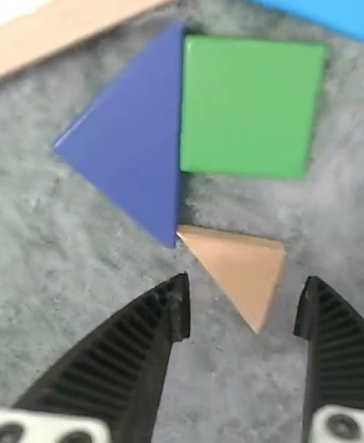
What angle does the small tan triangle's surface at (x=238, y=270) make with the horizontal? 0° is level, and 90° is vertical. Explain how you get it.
Normal (right, down, forward): [-0.05, 0.38, -0.92]
Up: [-0.05, 0.43, -0.90]
Result: 3 degrees.

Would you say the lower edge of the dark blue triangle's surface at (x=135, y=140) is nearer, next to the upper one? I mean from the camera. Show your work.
Normal (right, down, forward): [0.01, 0.42, -0.91]
Result: No.

